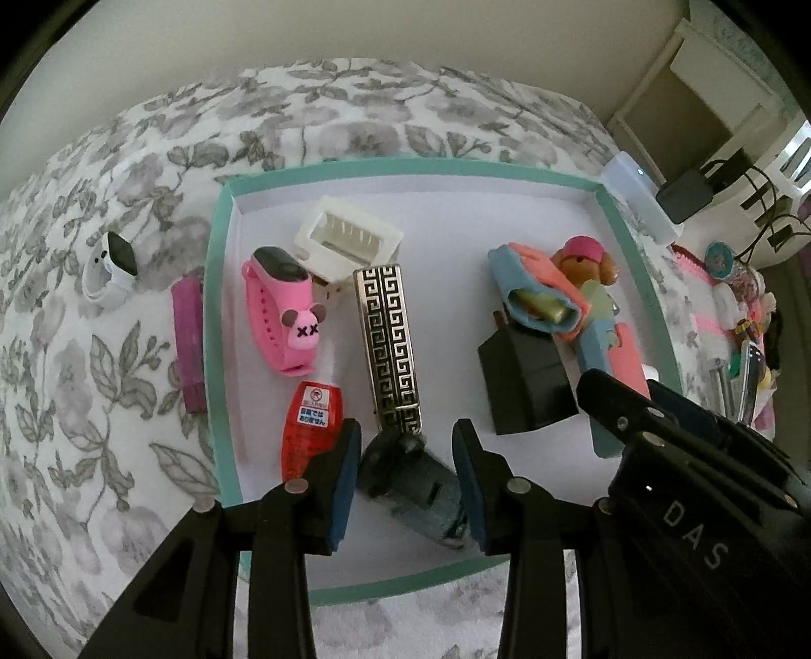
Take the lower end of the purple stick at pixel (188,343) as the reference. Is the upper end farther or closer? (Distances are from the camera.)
farther
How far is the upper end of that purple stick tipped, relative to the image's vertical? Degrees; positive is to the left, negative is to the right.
4
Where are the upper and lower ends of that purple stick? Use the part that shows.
(187,272) and (196,414)
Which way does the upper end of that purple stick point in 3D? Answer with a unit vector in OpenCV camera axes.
(-0.28, -0.92, 0.27)
